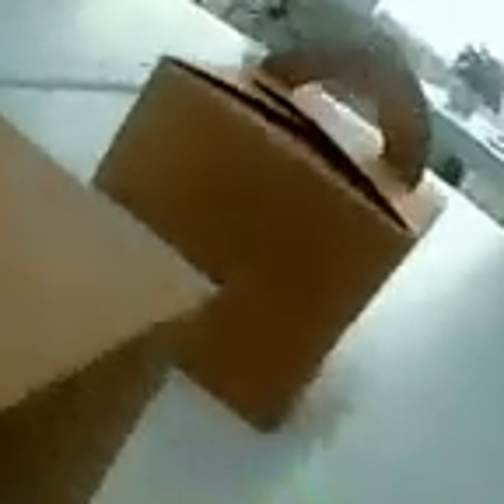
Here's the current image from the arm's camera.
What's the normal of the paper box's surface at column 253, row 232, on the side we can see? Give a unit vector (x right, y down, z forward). (-0.34, 0.19, -0.92)
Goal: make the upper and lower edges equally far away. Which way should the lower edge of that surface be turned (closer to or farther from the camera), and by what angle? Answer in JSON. {"turn": "closer", "degrees": 10}
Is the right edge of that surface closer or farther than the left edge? closer
